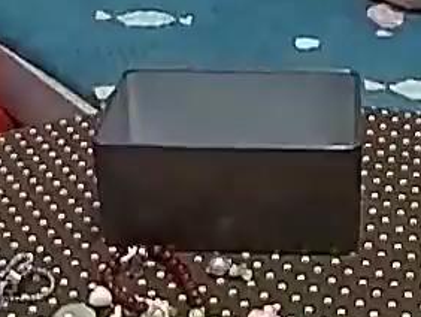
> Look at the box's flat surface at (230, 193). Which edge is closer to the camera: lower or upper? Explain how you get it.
Normal (right, down, forward): (-0.13, 0.50, -0.86)
Result: Upper.
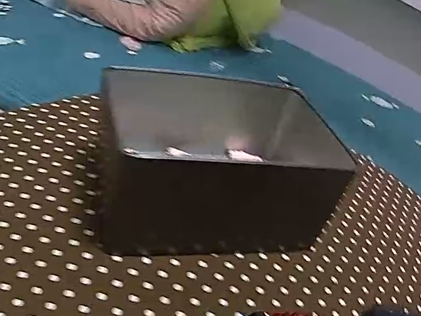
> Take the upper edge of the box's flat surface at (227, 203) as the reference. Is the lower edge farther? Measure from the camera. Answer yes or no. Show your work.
Normal (right, down, forward): (0.29, 0.61, -0.74)
Result: Yes.
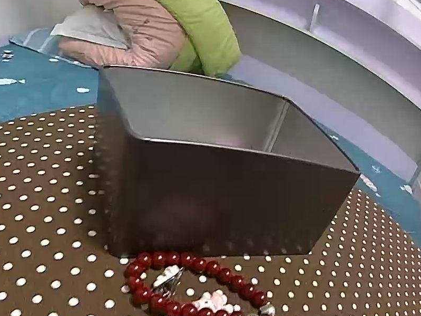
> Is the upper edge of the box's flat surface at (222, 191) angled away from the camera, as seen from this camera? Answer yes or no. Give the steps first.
Normal (right, down, forward): (0.36, 0.56, -0.75)
Result: No.
